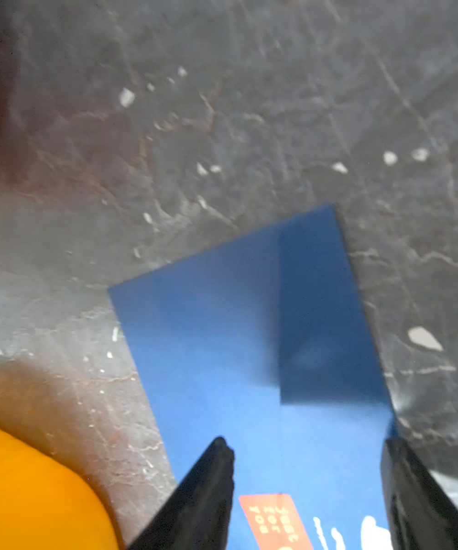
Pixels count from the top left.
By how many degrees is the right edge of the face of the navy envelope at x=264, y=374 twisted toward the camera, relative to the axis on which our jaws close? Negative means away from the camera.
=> 22
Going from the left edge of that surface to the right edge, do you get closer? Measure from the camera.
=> Yes
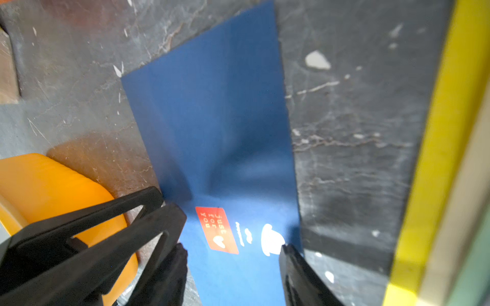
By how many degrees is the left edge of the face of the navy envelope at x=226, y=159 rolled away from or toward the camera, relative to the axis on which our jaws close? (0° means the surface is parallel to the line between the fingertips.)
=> 26° away
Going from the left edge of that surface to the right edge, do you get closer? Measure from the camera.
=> Yes
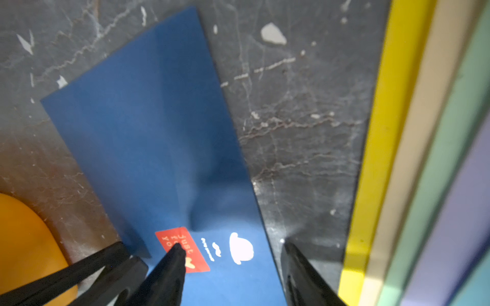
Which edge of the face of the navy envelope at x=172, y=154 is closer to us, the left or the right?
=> Right
